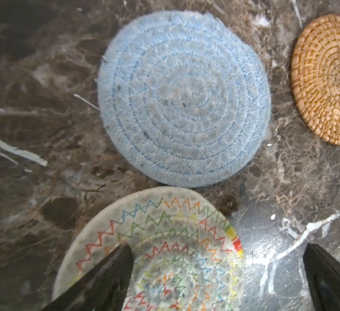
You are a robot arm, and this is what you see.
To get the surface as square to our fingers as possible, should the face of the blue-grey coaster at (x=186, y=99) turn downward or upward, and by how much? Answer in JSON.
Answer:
{"turn": "down", "degrees": 29}
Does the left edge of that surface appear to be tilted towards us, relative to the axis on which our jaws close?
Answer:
yes
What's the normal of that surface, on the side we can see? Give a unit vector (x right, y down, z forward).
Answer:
(0.03, -0.03, -1.00)
